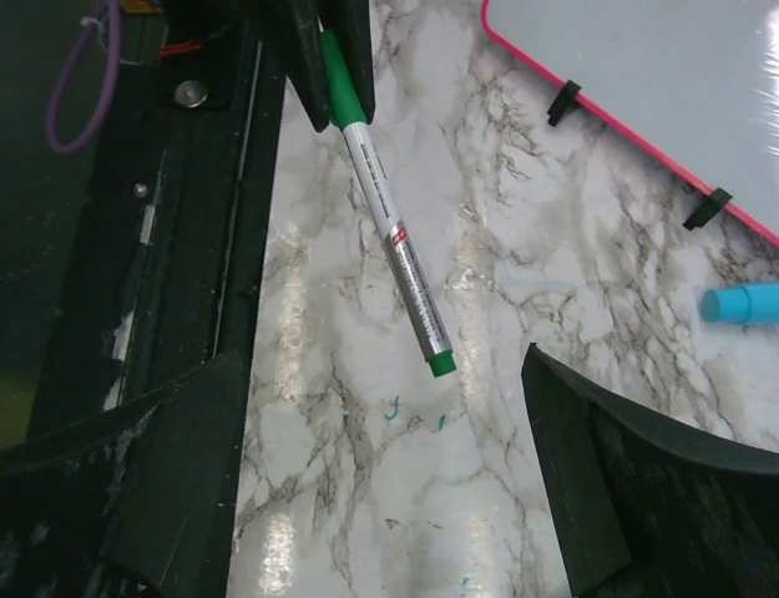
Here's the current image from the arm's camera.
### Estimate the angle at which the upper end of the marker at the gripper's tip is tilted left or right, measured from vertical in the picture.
20° left.

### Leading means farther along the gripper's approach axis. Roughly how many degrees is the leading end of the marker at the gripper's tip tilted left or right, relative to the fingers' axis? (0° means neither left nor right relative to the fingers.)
22° left.

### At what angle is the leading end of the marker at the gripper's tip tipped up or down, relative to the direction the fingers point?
32° up.

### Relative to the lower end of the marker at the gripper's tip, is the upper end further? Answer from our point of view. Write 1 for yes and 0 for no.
1

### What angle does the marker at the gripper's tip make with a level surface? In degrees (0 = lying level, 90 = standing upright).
9°.

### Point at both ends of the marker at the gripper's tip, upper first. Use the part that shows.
(320,33) and (444,374)

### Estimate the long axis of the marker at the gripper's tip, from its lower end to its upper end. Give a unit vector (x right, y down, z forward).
x=-0.33, y=-0.93, z=0.15

